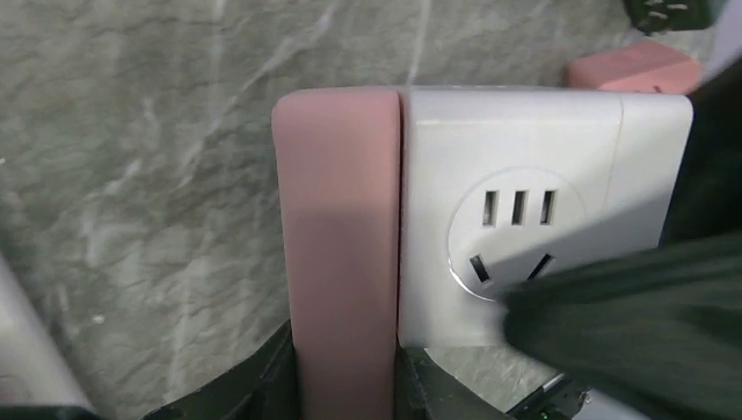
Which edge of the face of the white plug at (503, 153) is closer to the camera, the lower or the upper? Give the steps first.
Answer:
Normal (right, down, forward): (0.05, 0.25, -0.97)
Result: upper
